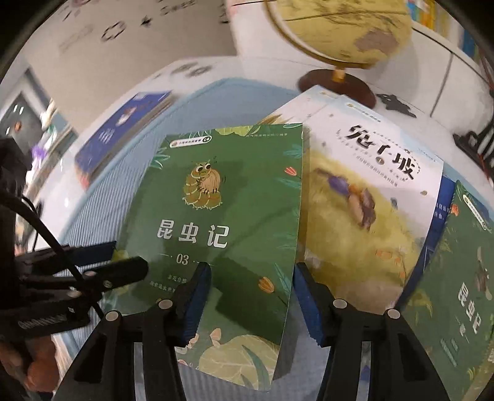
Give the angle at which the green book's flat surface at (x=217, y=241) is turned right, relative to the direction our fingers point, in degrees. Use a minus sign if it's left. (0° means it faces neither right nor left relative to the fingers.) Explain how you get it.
Normal (right, down, forward): [-0.23, -0.50, -0.84]
Fingers: [0.01, -0.16, 0.99]
Result: -16
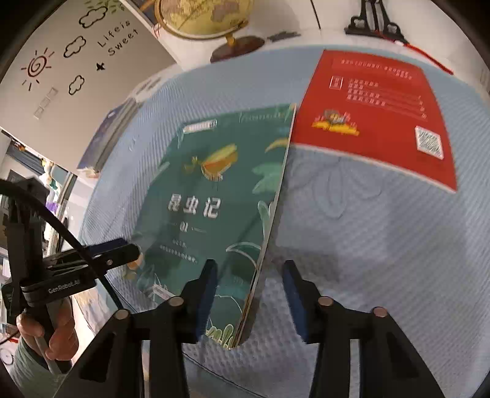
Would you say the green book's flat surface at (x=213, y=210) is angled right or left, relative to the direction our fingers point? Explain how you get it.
Normal (right, down, forward): [-0.40, -0.39, -0.83]
Fingers: [0.01, -0.16, 0.99]
Result: left
